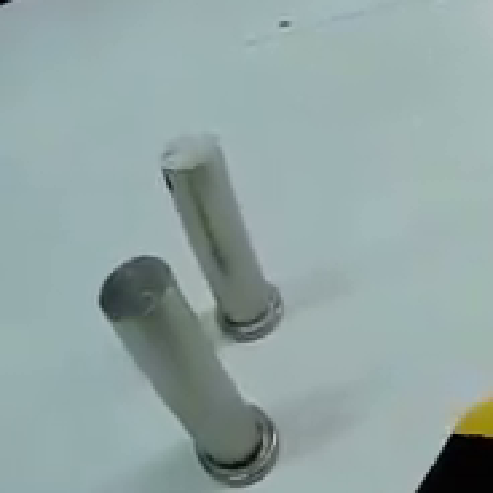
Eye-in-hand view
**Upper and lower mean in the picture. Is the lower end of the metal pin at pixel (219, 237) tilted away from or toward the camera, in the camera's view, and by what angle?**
away from the camera by 36°

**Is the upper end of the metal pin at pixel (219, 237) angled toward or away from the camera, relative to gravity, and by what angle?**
0°

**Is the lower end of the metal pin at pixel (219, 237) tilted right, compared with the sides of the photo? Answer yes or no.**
yes

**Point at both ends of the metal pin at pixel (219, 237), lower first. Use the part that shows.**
(261, 336) and (185, 136)

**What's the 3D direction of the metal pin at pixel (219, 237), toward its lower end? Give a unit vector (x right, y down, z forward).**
(0.28, 0.76, 0.59)

